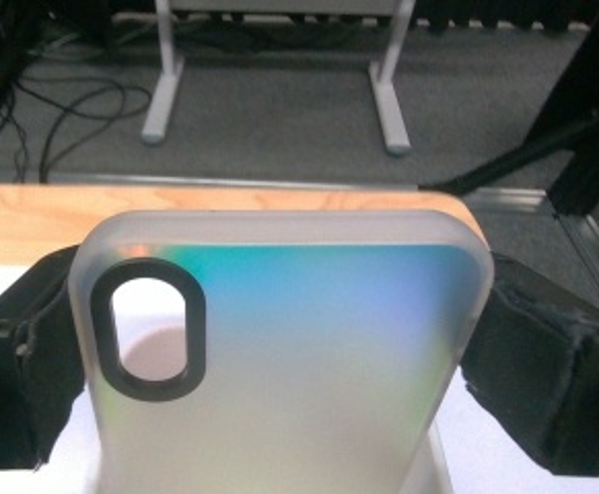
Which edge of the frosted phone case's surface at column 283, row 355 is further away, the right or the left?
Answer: Right
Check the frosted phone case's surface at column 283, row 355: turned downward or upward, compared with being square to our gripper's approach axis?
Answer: Down
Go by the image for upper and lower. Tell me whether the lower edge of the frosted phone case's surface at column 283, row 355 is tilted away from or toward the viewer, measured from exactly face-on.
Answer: Away
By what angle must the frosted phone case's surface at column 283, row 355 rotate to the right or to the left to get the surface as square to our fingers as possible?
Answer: Turn it 2° left
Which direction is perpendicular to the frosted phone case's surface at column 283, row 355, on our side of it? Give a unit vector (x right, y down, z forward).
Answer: x=0.19, y=0.45, z=-0.87
